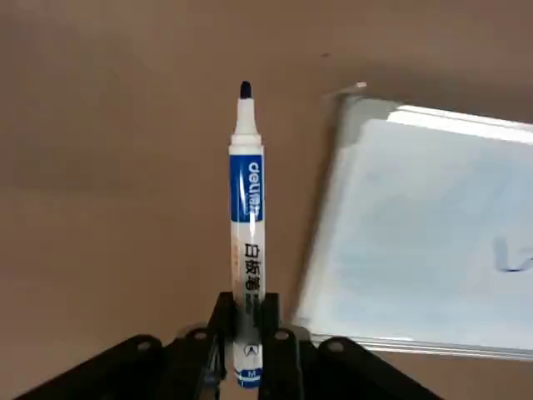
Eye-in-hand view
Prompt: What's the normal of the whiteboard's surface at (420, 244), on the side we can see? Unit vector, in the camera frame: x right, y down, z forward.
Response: (0.06, 0.41, -0.91)

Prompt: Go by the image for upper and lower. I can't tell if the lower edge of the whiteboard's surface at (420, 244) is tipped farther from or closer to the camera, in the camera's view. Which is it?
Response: farther

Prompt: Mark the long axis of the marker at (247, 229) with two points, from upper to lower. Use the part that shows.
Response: (246, 81) and (249, 388)

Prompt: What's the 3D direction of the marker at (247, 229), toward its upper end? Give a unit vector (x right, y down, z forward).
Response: (0.00, -0.99, -0.10)

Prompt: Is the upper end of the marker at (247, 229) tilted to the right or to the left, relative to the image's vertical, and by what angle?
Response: 0 degrees

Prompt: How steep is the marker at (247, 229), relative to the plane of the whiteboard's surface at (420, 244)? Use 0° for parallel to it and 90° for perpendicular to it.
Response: 18 degrees

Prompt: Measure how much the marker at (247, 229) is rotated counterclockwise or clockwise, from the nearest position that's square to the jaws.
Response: 0 degrees

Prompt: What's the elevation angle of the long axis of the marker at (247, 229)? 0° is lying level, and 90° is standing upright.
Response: 17 degrees

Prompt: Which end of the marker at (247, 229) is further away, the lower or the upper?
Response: lower

